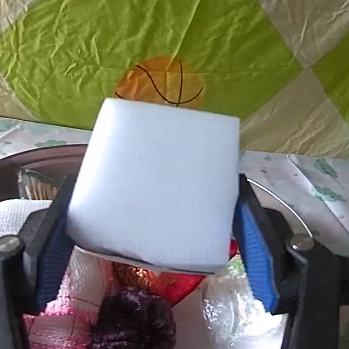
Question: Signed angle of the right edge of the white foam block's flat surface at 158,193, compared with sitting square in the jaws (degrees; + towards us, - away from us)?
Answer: -2

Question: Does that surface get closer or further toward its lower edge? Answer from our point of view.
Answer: Closer

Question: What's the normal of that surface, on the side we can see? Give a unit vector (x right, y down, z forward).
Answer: [0.11, -0.38, -0.92]

